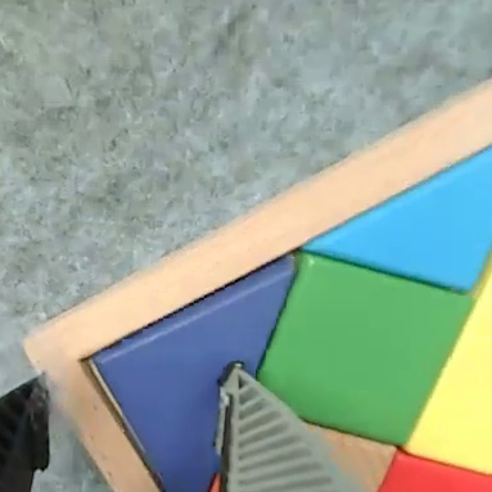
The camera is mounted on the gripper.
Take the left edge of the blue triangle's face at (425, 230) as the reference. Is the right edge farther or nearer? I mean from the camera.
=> Farther.
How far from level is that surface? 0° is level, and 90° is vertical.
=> 1 degree.
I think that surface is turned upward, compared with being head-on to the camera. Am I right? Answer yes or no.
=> No.
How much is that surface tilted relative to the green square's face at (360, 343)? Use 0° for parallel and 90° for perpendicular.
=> 0 degrees.
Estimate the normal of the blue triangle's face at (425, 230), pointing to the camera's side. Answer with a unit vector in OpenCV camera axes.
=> x=0.18, y=0.17, z=-0.97
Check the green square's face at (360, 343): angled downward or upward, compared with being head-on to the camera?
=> Down.
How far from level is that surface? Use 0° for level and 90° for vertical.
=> 1 degree.
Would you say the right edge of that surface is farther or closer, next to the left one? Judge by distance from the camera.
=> Farther.
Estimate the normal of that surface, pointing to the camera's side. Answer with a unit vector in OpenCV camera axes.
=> x=0.17, y=0.17, z=-0.97
